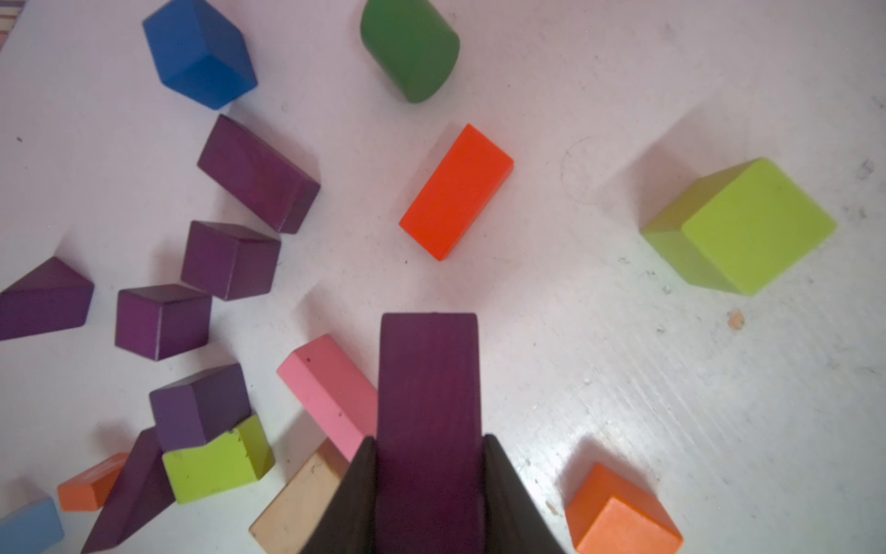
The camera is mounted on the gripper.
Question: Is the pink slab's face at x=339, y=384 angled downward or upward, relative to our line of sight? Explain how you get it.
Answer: Normal (right, down, forward): x=0.68, y=-0.68, z=-0.27
Result: up

